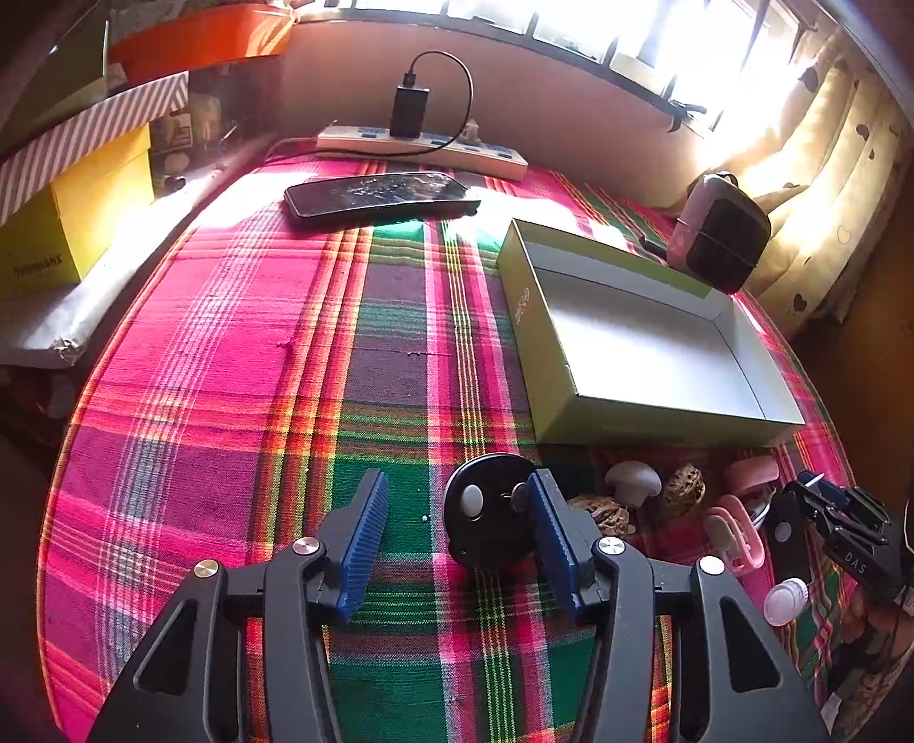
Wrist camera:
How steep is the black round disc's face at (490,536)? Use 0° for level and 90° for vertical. 27 deg
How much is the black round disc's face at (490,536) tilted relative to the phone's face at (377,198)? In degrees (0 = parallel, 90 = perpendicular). 28 deg
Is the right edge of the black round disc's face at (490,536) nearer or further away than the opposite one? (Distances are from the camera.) further away
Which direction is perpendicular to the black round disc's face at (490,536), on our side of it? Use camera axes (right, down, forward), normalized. (0.11, -0.22, -0.97)
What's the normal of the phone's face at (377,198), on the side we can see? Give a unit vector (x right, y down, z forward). (0.21, -0.63, -0.75)
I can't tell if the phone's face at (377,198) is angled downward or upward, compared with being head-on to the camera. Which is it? up
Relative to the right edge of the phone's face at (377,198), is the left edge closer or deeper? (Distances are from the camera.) closer
